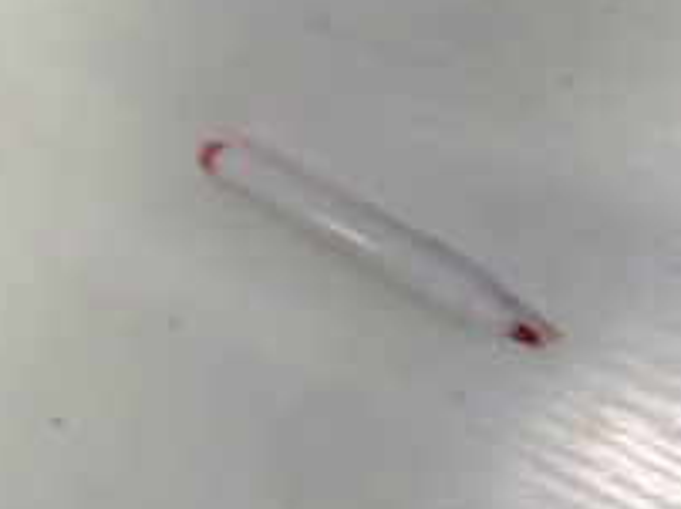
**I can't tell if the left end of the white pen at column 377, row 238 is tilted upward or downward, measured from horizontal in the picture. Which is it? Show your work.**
Ends: left column 206, row 142; right column 557, row 339
Result: Upward

